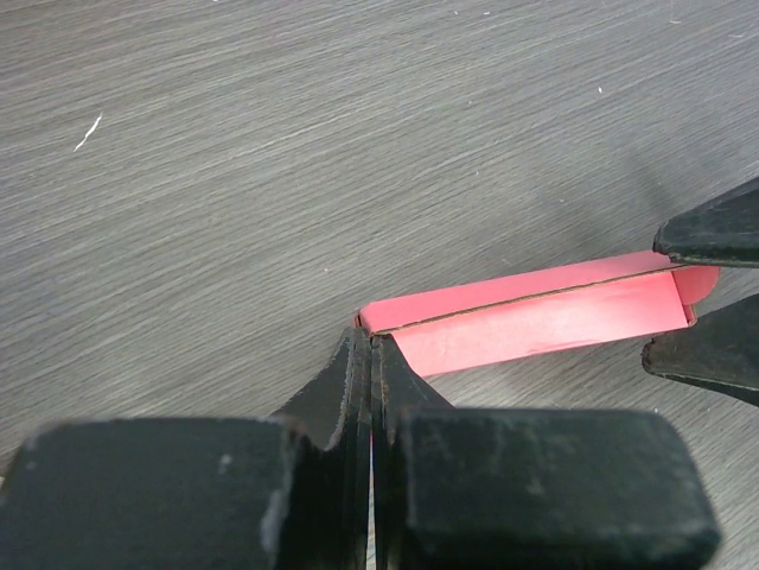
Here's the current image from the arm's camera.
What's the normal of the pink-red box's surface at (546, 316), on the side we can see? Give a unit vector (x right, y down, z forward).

x=0.19, y=0.14, z=-0.97

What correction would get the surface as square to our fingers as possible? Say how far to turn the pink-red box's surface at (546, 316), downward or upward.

Turn it 42 deg down

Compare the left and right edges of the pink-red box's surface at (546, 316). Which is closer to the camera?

Left

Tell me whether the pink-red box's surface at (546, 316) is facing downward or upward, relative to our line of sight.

Down

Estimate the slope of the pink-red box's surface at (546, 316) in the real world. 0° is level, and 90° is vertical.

25 deg

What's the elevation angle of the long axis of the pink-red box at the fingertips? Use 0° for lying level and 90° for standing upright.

2 deg

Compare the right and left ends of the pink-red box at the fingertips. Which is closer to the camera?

Left

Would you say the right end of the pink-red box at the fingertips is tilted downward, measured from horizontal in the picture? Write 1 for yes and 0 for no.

0

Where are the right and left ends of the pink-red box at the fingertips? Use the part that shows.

(721, 276) and (358, 349)

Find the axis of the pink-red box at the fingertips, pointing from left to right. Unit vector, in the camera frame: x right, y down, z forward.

x=0.97, y=-0.17, z=0.15

